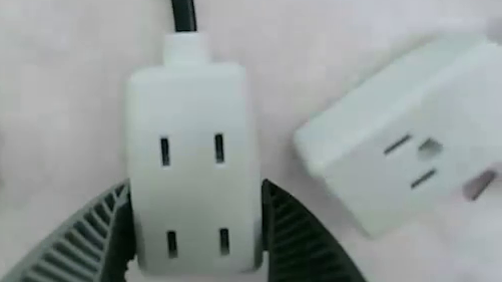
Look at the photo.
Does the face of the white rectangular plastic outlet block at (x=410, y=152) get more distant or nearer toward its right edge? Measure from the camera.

More distant.

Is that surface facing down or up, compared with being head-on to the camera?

Down.

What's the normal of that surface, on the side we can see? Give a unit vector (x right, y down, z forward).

x=0.15, y=0.39, z=-0.91

